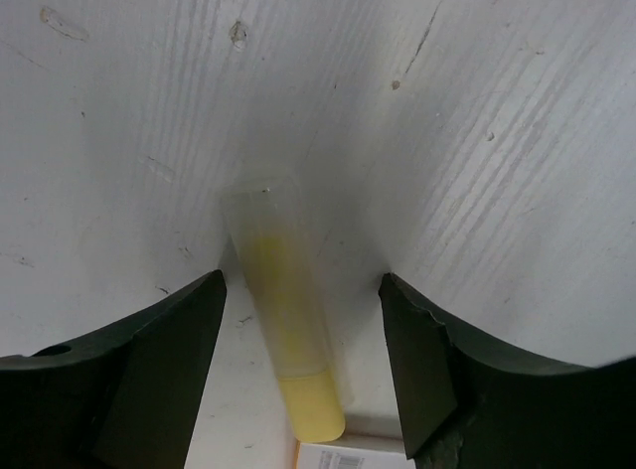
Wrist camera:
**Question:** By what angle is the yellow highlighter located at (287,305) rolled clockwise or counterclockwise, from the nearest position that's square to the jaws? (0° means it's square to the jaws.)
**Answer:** 14 deg CCW

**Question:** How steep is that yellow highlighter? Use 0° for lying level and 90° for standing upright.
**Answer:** 9 deg

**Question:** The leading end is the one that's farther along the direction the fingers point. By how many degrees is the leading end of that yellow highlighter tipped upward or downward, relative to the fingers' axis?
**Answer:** 58 deg up

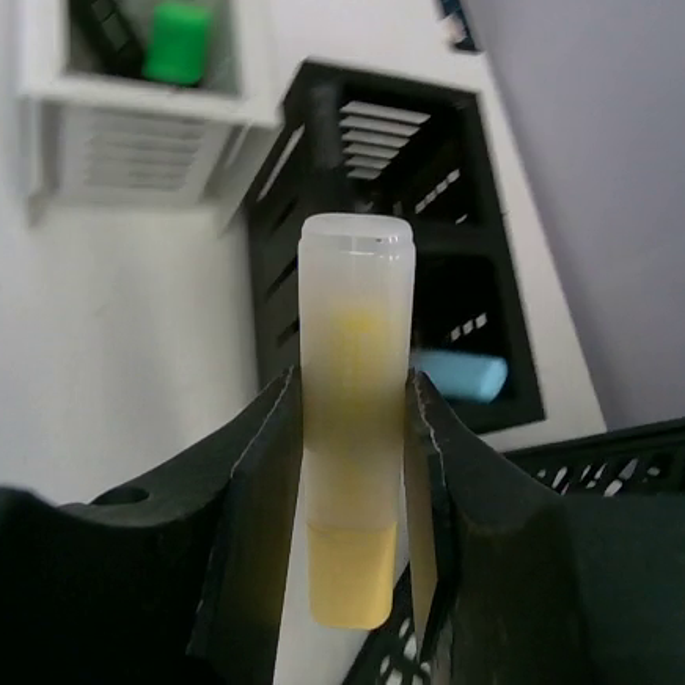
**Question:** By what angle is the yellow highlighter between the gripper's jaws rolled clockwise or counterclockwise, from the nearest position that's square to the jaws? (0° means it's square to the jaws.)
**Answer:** 0 deg

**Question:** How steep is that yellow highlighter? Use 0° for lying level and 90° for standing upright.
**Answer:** 33 deg

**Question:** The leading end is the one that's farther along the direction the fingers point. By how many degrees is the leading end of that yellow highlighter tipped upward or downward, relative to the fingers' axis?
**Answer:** 57 deg up

